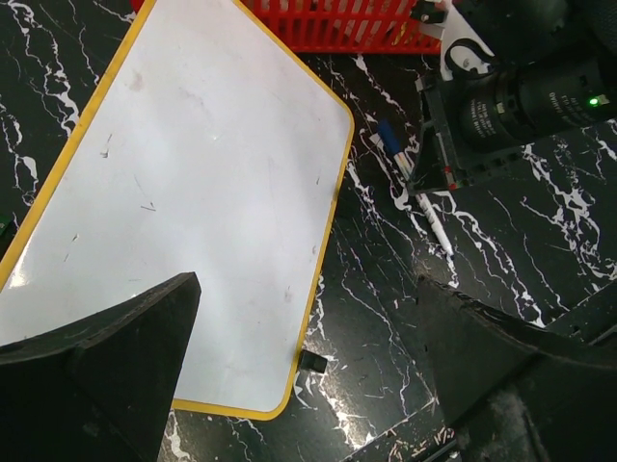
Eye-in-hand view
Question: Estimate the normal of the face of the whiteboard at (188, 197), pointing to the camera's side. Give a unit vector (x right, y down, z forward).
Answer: (0.69, -0.08, -0.72)

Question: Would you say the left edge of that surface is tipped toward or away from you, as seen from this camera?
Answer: Toward.

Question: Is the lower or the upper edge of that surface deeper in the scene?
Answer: Upper.

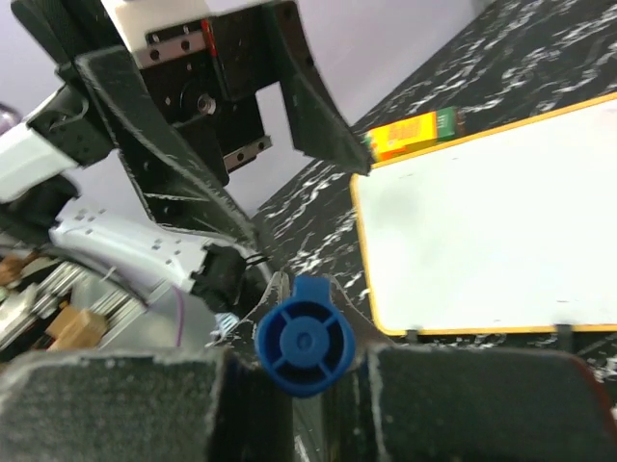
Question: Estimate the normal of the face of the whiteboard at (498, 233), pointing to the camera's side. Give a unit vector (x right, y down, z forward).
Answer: (-0.58, 0.04, -0.81)

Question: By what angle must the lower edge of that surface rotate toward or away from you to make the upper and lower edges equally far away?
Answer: Turn it 3° toward me.

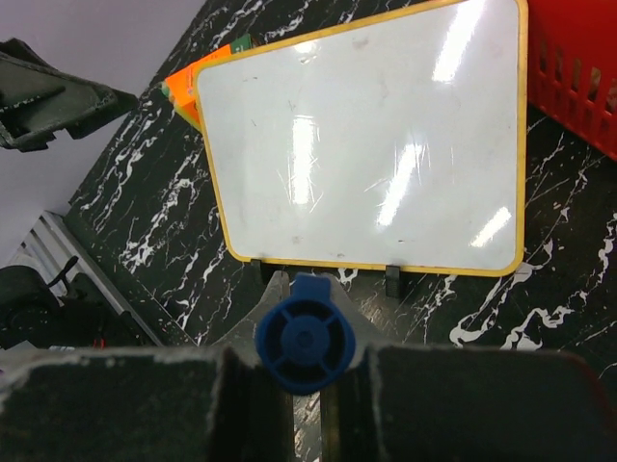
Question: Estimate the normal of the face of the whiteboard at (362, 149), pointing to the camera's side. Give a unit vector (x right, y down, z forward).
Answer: (-0.46, 0.31, -0.83)

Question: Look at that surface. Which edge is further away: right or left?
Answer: Left.

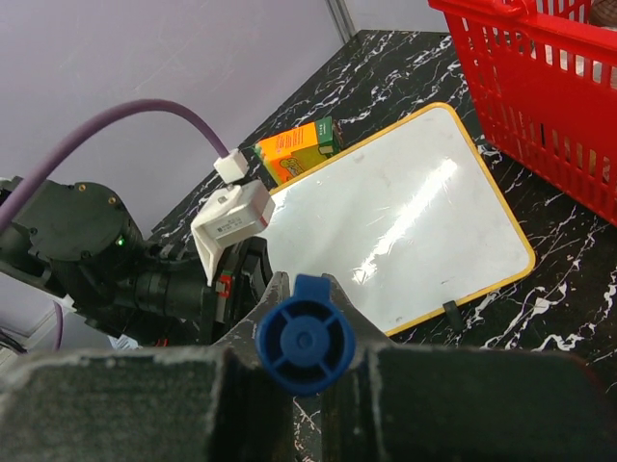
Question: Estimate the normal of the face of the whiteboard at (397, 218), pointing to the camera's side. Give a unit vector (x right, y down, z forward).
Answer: (-0.36, 0.01, -0.93)

